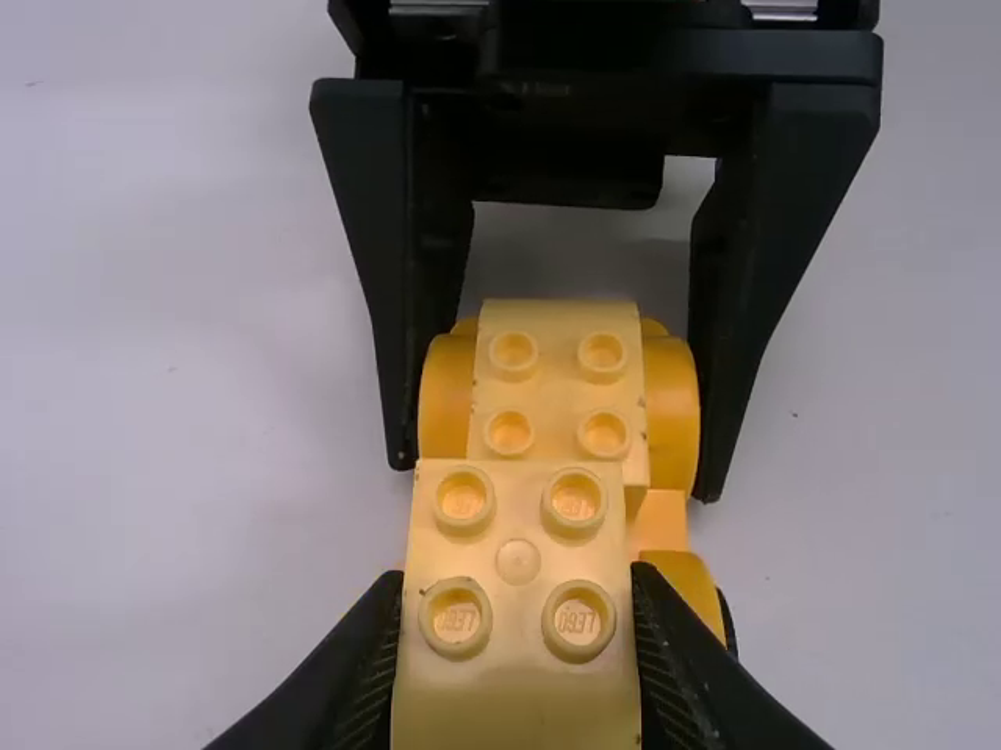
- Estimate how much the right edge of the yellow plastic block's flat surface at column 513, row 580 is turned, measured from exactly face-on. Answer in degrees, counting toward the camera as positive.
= 3
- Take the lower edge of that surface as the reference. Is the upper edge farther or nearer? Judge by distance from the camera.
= farther
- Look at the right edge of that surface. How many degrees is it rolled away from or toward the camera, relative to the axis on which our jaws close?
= toward by 2°
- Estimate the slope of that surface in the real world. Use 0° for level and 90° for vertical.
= 0°
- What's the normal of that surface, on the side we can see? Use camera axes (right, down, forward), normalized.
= [-0.06, -0.50, -0.86]
